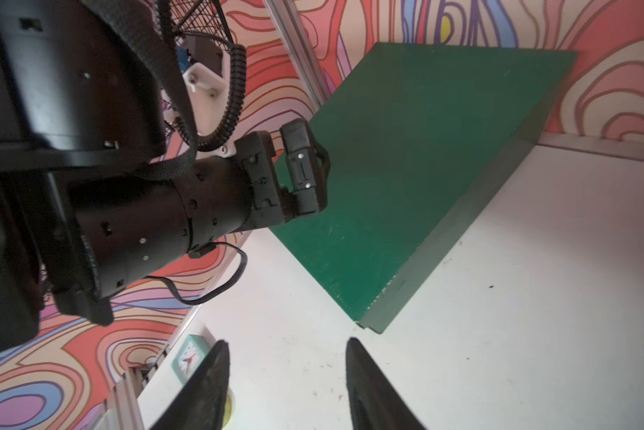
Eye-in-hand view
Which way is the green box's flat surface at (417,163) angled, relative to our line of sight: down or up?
up
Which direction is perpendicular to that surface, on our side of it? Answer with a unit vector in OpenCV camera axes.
(-0.36, -0.47, -0.80)
